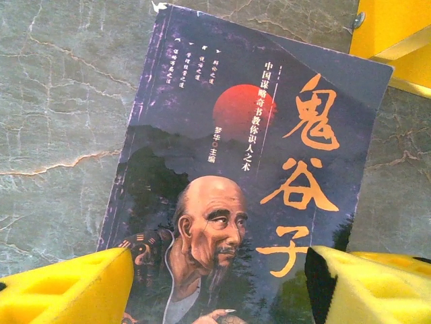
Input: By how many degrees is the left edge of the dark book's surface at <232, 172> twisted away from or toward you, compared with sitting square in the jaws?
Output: 9° toward me
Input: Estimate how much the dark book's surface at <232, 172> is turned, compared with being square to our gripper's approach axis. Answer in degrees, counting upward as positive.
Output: 26
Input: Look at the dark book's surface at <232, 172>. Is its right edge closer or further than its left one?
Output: further
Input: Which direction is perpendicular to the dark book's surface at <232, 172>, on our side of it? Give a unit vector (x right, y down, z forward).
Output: (0.15, -0.01, -0.99)
